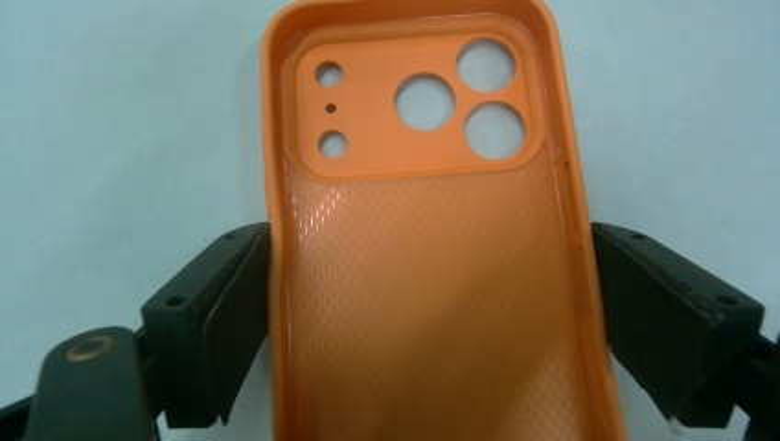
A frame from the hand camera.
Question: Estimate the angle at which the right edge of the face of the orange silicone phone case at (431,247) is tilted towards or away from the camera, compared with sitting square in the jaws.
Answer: 0 degrees

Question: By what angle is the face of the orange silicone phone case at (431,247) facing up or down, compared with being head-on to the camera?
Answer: up by 7 degrees

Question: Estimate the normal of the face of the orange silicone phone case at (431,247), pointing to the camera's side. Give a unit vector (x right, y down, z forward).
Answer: x=0.00, y=-0.19, z=-0.98

